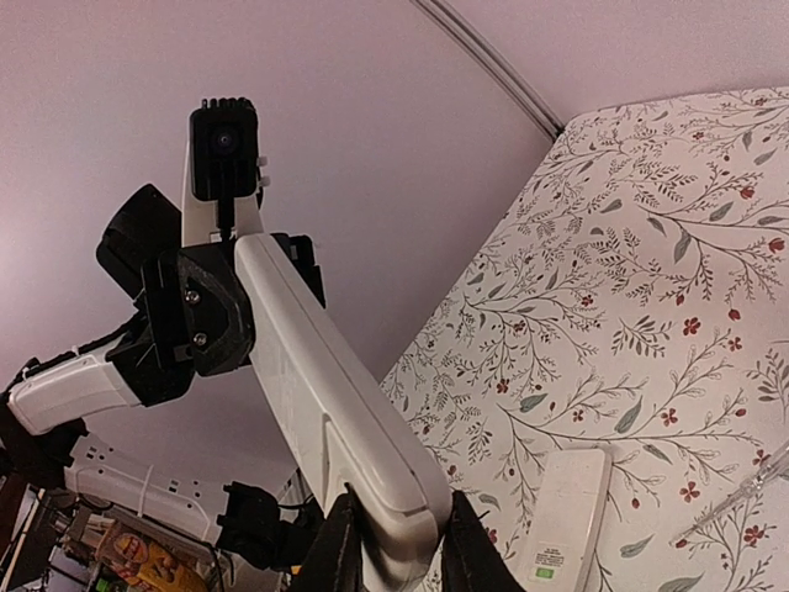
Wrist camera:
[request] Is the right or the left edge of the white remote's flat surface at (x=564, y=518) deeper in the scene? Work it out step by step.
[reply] Normal (right, down, forward): (-0.72, -0.57, -0.39)
Result: Left
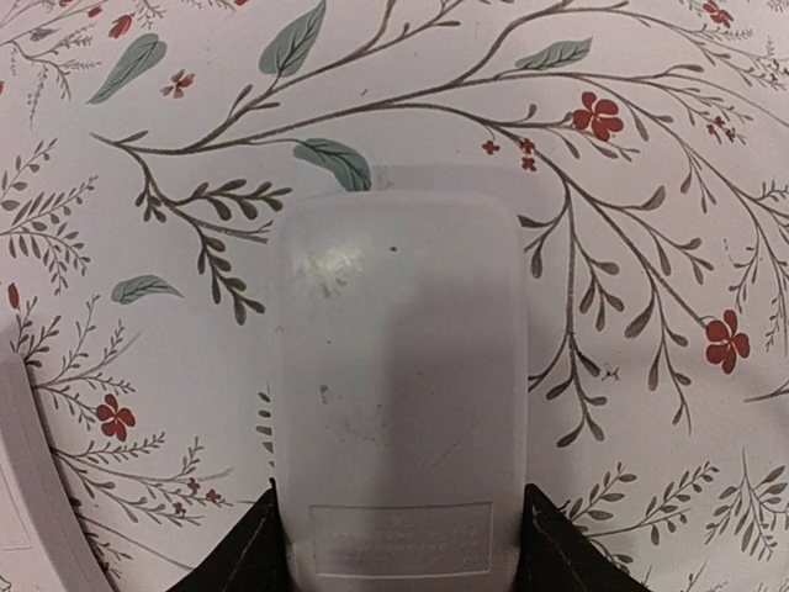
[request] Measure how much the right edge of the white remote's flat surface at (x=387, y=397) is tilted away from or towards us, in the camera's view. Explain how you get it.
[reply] Normal (right, down, forward): (-0.03, -0.09, -1.00)
Result: 3 degrees towards
